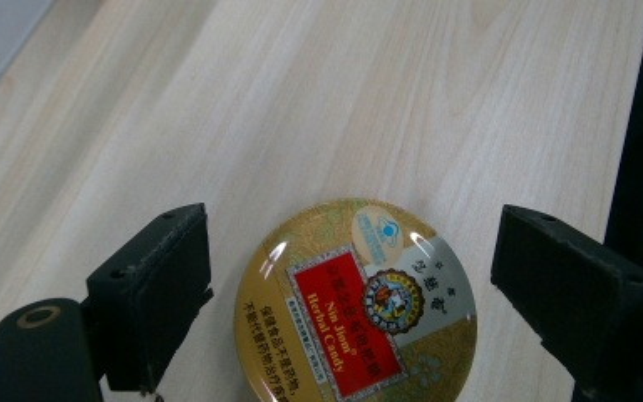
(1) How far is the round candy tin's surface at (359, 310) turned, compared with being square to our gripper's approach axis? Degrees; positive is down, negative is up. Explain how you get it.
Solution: Normal (right, down, forward): x=0.04, y=-0.21, z=-0.98
Fingers: x=0.00, y=-0.30, z=0.95
Result: -30
